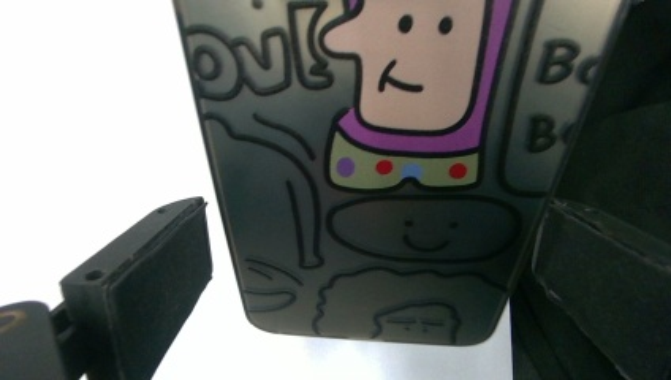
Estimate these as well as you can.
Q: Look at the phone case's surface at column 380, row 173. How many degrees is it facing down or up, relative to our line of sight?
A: 26 degrees down.
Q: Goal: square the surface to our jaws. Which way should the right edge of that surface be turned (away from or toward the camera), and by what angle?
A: Turn it 4 degrees away from the camera.
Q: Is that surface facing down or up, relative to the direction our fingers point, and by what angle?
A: 10 degrees down.
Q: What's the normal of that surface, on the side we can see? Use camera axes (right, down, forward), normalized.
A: (-0.08, 0.48, -0.87)
